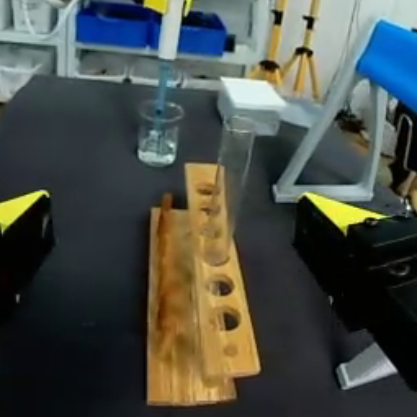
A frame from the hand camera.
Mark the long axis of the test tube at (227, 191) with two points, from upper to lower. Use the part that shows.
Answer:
(243, 117) and (209, 264)
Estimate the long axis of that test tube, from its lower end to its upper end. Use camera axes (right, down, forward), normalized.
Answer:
x=0.14, y=-0.73, z=-0.67
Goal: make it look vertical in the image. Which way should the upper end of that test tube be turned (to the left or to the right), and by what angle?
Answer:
Turn it left by 13°
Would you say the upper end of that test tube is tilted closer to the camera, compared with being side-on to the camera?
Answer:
Yes
